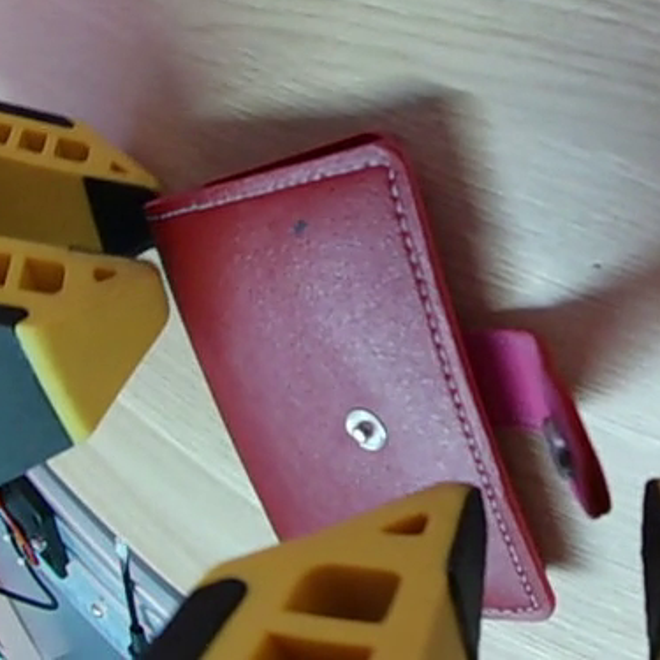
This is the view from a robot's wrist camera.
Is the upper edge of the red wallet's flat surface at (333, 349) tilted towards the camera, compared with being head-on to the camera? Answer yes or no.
yes
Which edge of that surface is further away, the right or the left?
left
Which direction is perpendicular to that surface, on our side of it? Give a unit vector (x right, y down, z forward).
(-0.58, 0.39, -0.71)
